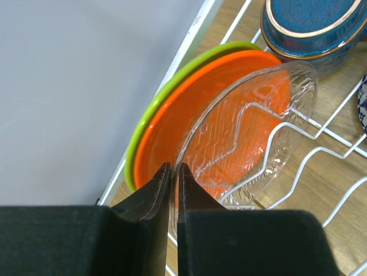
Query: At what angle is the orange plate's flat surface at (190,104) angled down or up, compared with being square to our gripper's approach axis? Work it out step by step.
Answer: Normal (right, down, forward): x=0.57, y=0.64, z=-0.51
Fingers: x=0.00, y=-0.76, z=0.65
Result: down by 2°
